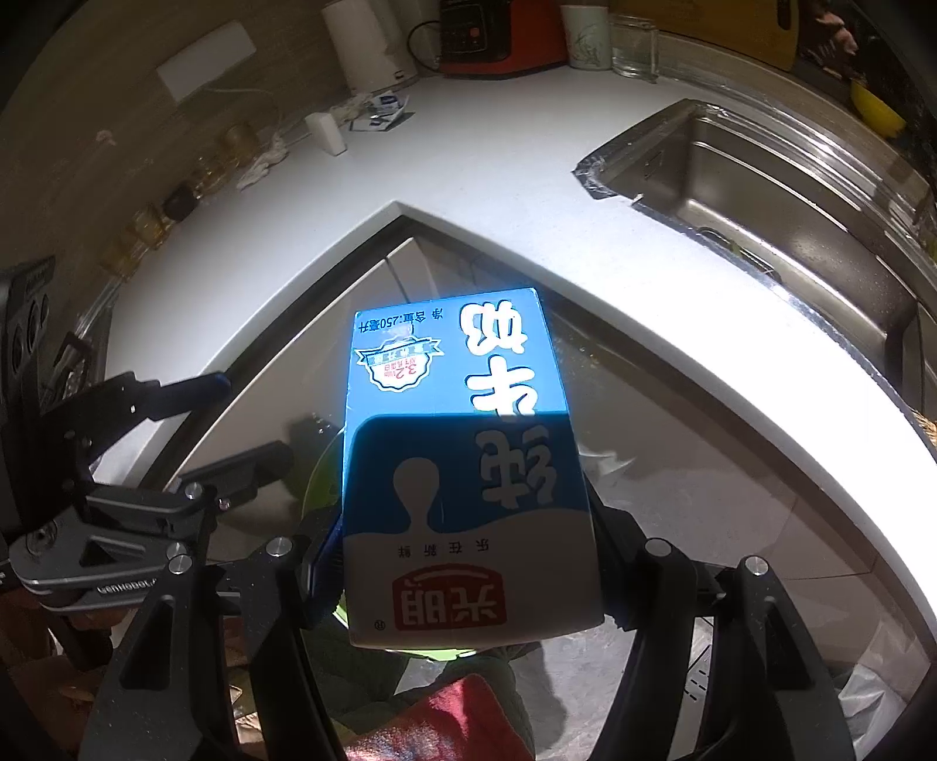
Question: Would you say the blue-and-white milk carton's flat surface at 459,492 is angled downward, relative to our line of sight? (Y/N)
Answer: N

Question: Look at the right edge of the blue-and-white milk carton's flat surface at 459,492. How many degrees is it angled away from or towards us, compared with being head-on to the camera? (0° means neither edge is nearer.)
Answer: towards us by 6 deg

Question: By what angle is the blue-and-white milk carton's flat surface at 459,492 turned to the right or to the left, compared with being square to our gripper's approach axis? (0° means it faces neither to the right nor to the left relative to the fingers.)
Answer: to the left by 7 deg

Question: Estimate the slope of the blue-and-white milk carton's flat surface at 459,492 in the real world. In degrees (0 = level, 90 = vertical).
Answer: 7 deg

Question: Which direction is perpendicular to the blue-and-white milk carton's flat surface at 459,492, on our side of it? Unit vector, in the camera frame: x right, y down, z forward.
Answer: (-0.08, -0.51, -0.86)

